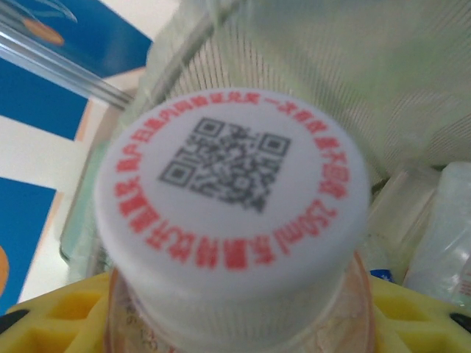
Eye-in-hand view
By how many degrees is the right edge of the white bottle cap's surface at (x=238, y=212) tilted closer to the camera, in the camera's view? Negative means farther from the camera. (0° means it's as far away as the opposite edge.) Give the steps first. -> Normal (right, down, forward): x=0.03, y=-0.57, z=-0.82
Result: -2
